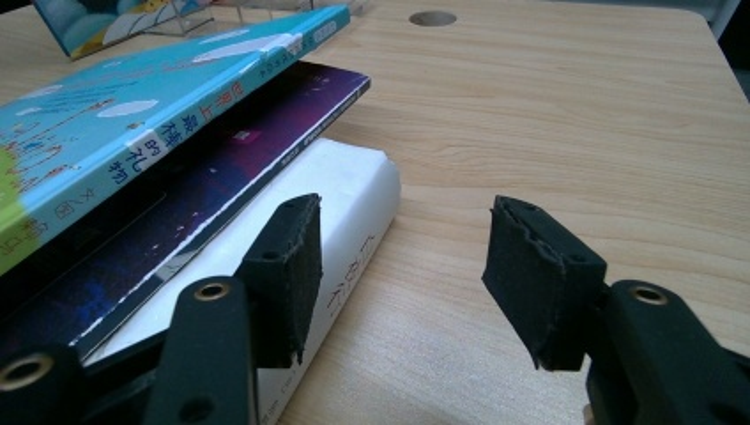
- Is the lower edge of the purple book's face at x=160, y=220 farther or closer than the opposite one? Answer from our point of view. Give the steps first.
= Normal (right, down, forward): (-0.05, -0.71, -0.70)
Result: closer
